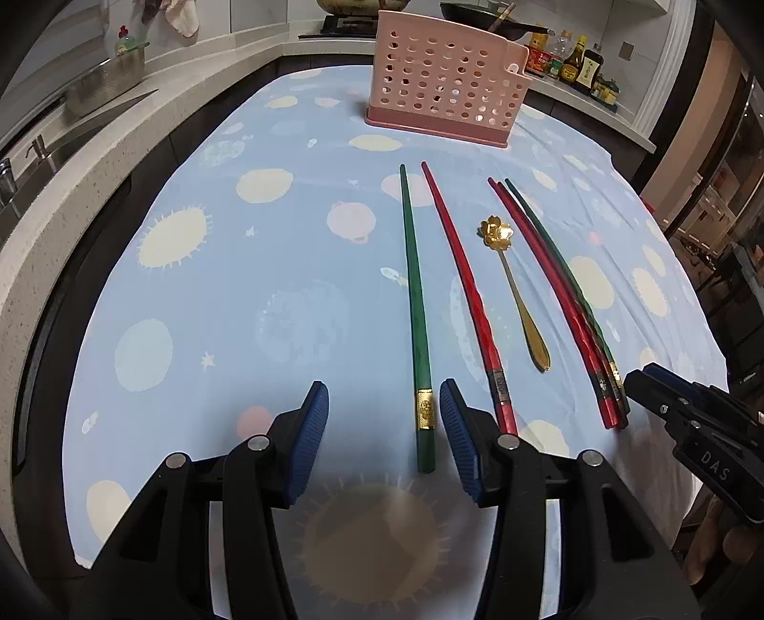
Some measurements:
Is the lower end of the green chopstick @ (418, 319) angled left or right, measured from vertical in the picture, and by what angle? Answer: right by 5 degrees
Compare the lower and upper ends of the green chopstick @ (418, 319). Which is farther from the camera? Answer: upper
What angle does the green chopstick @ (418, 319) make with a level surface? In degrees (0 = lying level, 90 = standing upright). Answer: 1 degree
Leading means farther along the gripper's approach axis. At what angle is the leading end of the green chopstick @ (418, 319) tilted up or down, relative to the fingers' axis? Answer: up by 43 degrees
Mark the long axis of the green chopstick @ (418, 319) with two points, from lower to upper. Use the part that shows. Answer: (427, 473) and (401, 164)
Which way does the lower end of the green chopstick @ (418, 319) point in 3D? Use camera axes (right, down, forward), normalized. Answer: (0.01, 0.85, -0.53)
